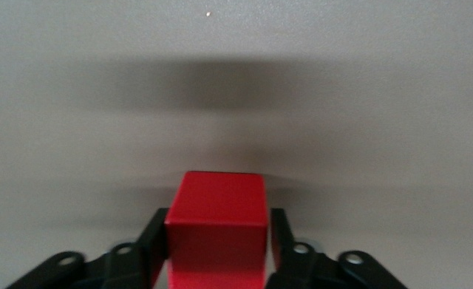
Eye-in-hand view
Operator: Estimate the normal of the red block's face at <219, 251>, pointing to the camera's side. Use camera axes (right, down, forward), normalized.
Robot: (-0.02, 0.38, -0.92)
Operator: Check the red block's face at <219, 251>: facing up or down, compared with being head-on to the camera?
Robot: Down.
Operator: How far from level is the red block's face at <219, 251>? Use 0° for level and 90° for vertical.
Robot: 1 degree.
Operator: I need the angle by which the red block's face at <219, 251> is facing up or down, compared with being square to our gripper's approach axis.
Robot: 11 degrees down.
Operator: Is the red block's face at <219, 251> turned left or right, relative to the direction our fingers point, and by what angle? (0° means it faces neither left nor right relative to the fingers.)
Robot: 1 degree left.
